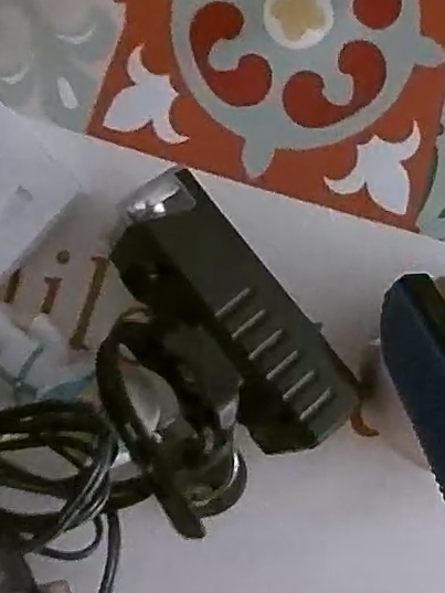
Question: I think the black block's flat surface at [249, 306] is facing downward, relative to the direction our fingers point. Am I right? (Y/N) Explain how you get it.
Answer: Normal (right, down, forward): x=0.27, y=-0.23, z=-0.94
Fingers: x=-0.06, y=-0.51, z=0.86
Result: N

